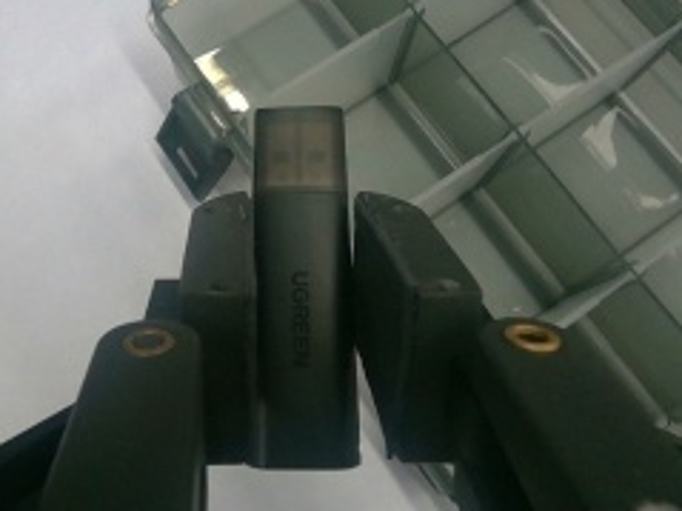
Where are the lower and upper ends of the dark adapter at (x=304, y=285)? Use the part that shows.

(x=307, y=466) and (x=302, y=108)

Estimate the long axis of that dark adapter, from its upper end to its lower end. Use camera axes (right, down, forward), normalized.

[0.02, 0.98, -0.17]

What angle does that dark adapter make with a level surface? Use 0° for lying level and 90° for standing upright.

4 degrees.

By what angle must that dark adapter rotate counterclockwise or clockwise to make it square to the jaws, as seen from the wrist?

0 degrees.

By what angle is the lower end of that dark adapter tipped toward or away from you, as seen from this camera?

Toward by 8 degrees.

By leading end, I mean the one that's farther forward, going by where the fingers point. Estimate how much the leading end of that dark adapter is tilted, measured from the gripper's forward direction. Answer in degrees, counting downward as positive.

-62

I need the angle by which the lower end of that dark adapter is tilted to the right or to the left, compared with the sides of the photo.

Right by 1 degree.

